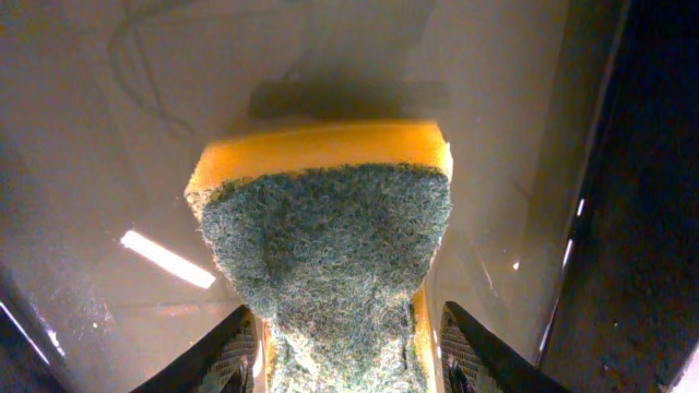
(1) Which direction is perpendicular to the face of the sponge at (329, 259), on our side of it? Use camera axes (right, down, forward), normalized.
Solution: (0.03, 0.47, -0.88)
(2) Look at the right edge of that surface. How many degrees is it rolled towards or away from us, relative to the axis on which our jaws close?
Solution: 2 deg away from us
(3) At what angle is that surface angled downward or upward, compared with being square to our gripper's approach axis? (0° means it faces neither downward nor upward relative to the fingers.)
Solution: 2 deg downward
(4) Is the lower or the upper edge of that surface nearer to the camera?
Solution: The upper edge
